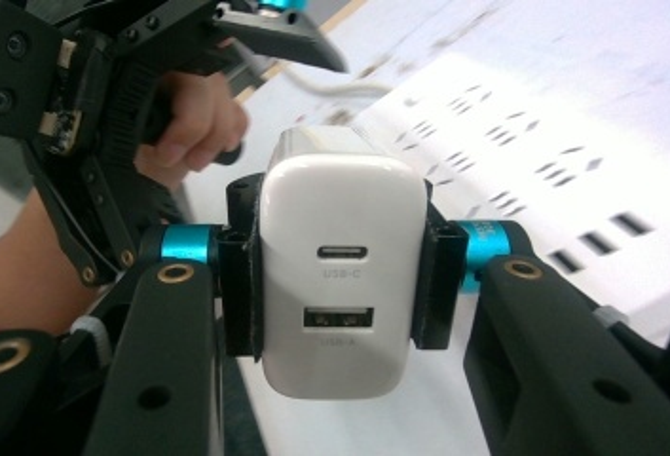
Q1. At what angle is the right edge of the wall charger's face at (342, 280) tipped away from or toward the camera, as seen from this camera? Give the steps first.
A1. Normal (right, down, forward): (0.09, 0.29, -0.95)
Result: 6 degrees away.

